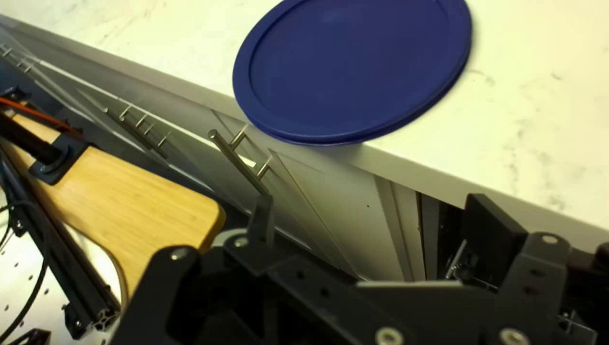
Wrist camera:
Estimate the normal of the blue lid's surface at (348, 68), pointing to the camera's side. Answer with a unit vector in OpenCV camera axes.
(-0.32, -0.51, -0.80)
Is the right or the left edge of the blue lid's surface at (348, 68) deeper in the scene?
Left
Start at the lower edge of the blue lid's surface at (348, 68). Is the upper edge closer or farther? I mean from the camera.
Farther
